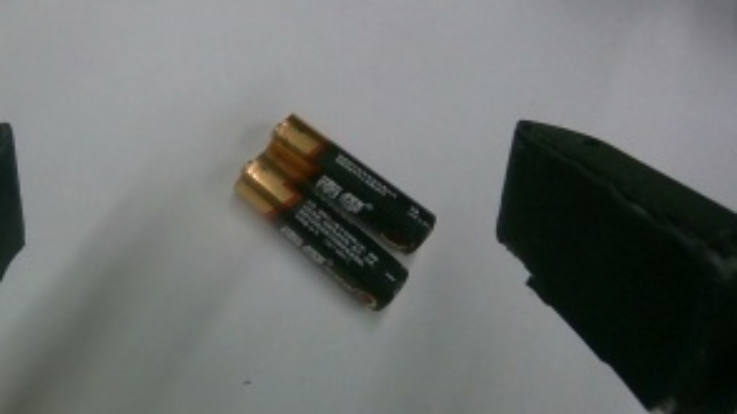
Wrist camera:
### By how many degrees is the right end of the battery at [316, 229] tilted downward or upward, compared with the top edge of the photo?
Down by 40°.

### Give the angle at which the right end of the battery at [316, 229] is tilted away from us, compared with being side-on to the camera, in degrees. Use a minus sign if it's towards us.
0

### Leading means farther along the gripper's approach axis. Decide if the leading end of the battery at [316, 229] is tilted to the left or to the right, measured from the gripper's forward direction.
Left.

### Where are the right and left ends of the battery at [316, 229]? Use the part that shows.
[394, 294] and [244, 170]

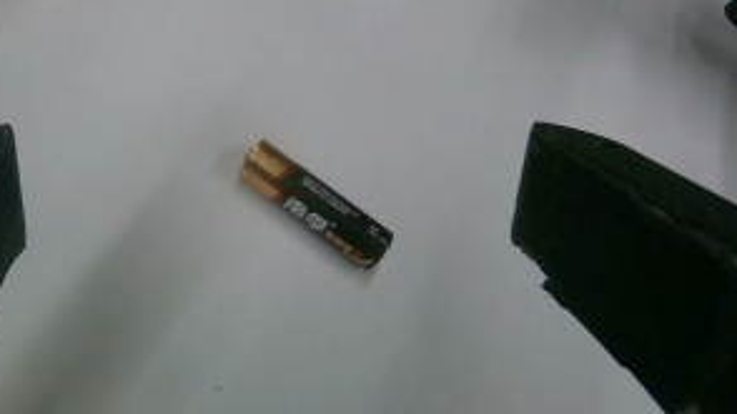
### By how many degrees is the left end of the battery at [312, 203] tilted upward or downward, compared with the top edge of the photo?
Up by 36°.

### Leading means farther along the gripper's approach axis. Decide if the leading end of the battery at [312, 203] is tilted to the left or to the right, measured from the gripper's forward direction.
Left.

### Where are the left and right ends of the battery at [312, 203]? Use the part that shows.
[246, 154] and [383, 255]

